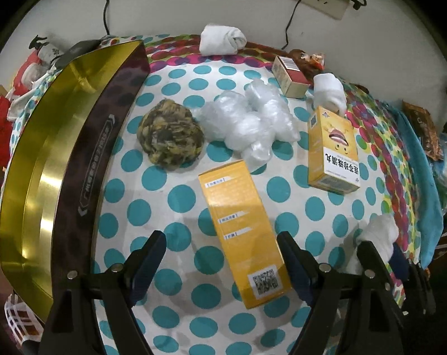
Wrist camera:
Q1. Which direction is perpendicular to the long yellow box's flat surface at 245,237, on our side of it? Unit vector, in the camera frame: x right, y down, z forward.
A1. x=0.04, y=-0.34, z=-0.94

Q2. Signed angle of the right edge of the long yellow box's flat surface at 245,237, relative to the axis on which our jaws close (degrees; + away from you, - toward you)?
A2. 1

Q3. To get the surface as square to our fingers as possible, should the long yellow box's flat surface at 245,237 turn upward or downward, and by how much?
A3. Turn it 33 degrees downward

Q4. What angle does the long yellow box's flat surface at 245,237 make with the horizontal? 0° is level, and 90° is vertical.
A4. 2 degrees

